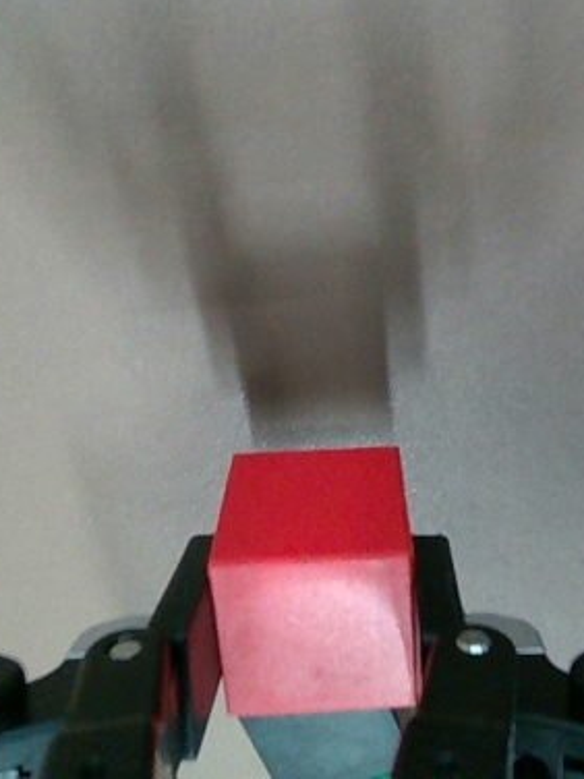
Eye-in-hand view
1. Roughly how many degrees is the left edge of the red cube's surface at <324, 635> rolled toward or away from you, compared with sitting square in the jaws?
2° away
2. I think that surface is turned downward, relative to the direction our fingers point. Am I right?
yes
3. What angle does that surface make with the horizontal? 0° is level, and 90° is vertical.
8°
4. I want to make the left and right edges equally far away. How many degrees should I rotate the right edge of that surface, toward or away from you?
turn it 5° away from me
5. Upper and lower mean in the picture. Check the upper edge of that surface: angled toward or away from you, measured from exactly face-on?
toward
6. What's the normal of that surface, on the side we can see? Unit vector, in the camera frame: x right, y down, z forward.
[-0.11, 0.38, -0.92]
